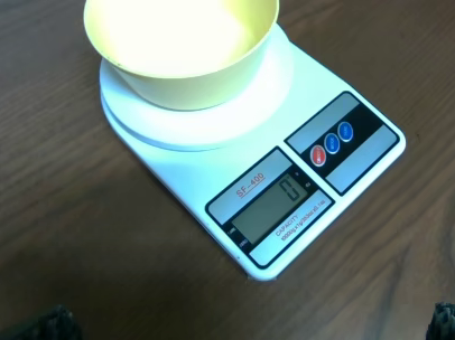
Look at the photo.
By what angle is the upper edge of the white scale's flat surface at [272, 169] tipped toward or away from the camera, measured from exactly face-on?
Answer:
Away by 25°.
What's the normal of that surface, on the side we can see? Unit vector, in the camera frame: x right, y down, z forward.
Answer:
x=0.01, y=-0.43, z=-0.90
